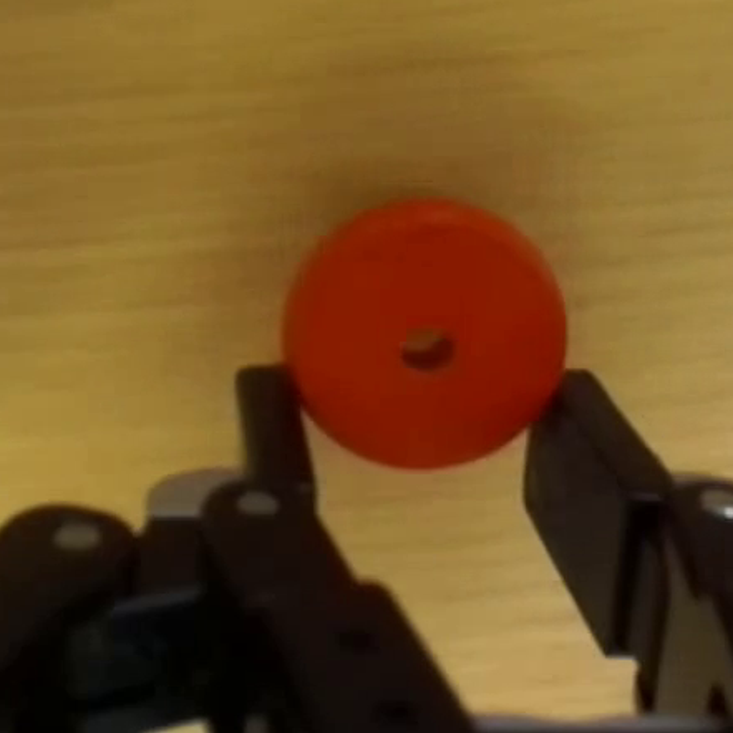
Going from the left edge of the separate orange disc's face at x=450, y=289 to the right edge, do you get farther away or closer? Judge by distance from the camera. farther away
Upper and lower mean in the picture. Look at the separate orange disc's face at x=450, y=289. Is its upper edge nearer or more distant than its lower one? nearer
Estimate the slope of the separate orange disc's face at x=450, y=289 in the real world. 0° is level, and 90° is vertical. 7°
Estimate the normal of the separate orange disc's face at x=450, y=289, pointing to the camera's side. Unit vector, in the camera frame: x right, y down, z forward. (0.10, 0.35, -0.93)
